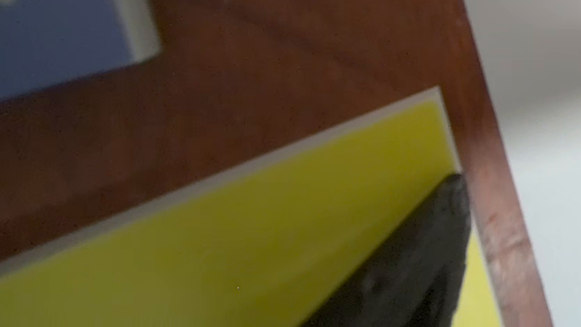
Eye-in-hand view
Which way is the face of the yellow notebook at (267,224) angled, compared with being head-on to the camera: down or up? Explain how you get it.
Normal (right, down, forward): [-0.10, 0.43, -0.90]
Result: Down
